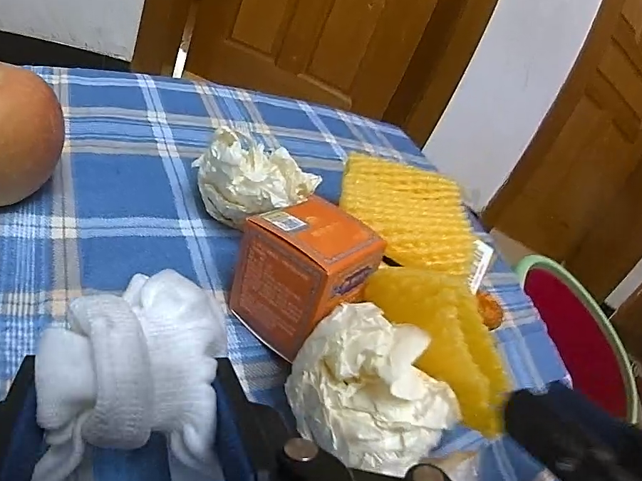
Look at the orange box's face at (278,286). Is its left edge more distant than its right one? Yes
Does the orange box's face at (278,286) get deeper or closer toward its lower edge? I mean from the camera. Deeper
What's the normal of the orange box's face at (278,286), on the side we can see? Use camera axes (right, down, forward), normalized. x=-0.59, y=0.25, z=-0.77
